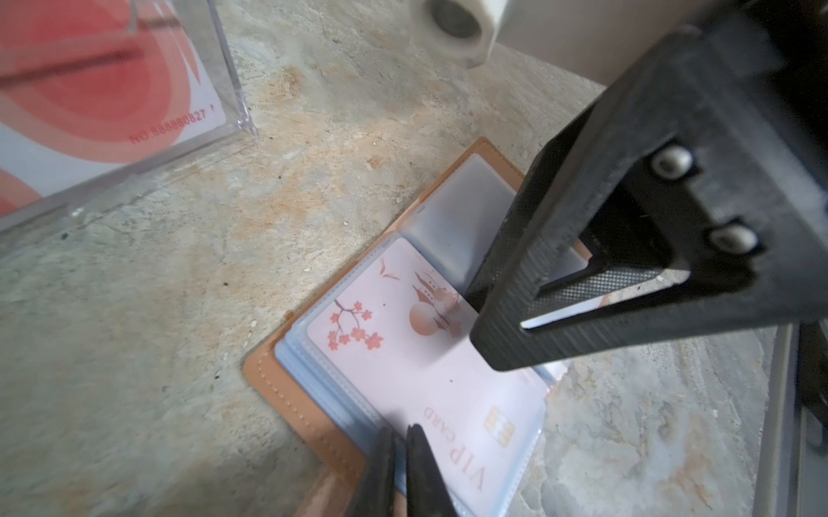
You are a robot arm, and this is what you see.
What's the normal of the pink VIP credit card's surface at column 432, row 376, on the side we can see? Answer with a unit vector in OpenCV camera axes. (0.35, -0.41, -0.84)
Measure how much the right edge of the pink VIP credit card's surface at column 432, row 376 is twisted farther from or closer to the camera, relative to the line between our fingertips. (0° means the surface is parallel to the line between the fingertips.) 18 degrees farther.
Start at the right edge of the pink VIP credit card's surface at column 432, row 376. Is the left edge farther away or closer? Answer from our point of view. Closer.
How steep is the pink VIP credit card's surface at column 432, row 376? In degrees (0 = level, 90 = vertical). 2 degrees.
